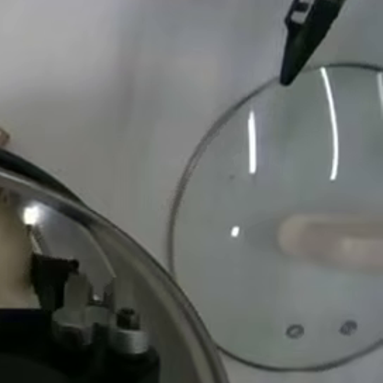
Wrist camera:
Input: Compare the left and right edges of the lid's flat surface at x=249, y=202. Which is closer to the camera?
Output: left
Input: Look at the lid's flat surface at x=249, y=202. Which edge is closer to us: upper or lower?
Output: upper
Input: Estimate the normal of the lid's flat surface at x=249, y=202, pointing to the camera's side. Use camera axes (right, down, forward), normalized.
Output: [0.55, 0.21, -0.81]
